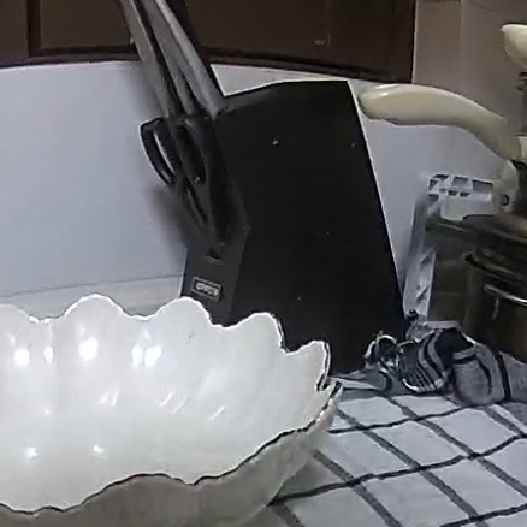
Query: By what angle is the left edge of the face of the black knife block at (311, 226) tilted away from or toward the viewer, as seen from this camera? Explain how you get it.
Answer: Normal (right, down, forward): (0.48, 0.16, -0.86)
Result: Toward the viewer by 32 degrees
